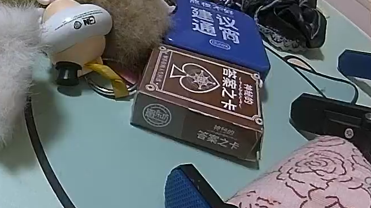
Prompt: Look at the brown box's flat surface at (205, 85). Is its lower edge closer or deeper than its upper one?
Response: closer

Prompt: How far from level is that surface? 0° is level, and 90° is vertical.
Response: 4°

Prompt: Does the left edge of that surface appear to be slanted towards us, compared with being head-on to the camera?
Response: yes

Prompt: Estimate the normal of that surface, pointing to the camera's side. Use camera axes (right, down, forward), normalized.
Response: (0.28, -0.67, -0.69)

